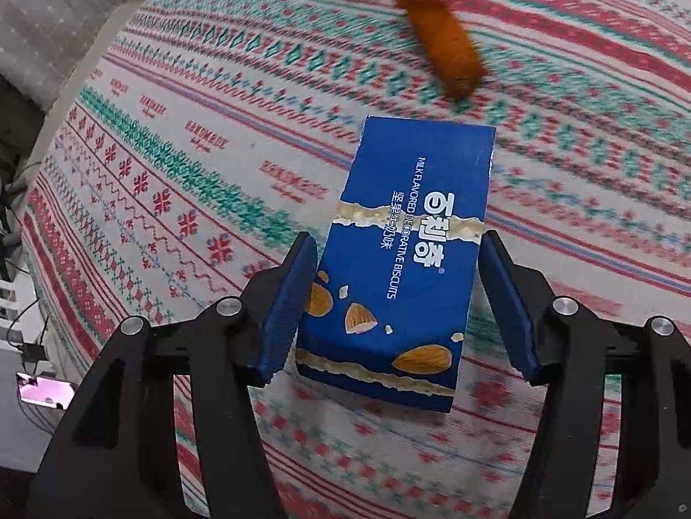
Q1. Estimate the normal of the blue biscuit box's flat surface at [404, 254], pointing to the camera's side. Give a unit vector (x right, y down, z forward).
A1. x=-0.27, y=-0.29, z=-0.92

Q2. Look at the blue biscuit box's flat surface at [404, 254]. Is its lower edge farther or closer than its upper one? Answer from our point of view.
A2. Closer.

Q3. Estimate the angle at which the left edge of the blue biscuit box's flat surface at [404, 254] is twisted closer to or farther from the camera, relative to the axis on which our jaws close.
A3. Farther from the camera by 8°.

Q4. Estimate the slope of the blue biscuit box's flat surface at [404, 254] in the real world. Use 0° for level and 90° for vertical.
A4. 10°.

